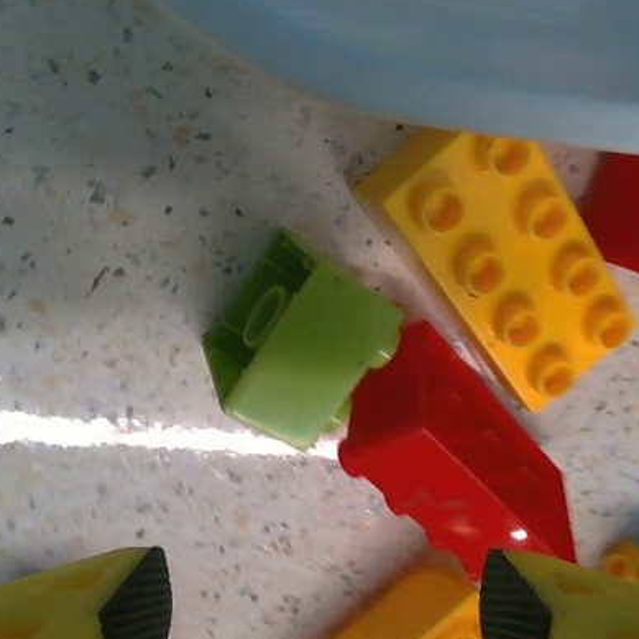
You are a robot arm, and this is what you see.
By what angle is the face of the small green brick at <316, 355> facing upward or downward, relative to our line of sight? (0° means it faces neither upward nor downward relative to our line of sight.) 22 degrees downward
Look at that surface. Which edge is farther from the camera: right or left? the right edge
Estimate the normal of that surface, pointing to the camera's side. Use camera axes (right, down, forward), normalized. [0.25, 0.32, -0.91]
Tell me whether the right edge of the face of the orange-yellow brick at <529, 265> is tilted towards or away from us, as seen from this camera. away from us
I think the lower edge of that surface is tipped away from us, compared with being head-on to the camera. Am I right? yes
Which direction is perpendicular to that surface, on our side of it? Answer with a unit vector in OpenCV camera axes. [0.25, 0.32, -0.91]
